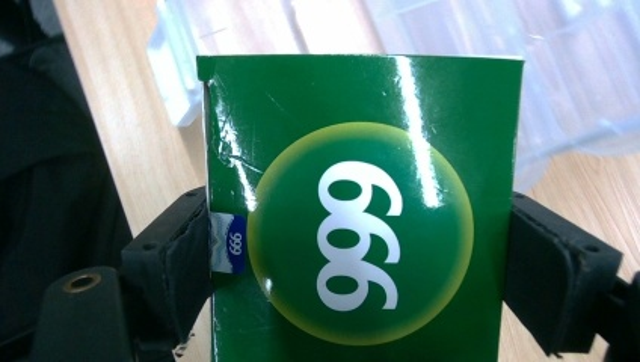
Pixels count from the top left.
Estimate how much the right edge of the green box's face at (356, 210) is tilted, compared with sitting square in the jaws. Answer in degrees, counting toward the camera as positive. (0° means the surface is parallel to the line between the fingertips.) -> 2
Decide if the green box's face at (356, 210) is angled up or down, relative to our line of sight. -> Down.
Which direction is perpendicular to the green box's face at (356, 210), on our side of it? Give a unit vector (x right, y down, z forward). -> x=-0.02, y=0.11, z=-0.99
